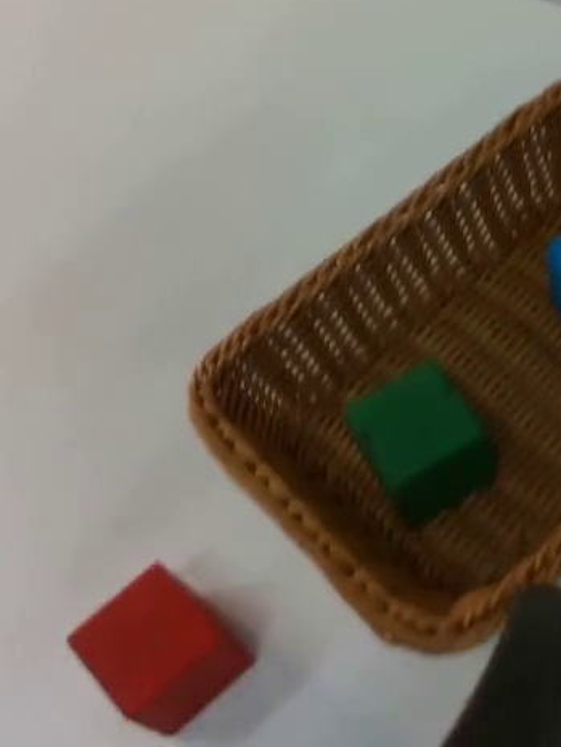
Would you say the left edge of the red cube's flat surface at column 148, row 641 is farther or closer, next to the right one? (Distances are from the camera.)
farther
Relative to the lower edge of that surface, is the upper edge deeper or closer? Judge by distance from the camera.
deeper
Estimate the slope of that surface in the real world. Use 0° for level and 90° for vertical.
1°
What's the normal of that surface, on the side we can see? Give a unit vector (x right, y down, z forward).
(-0.27, -0.50, -0.83)
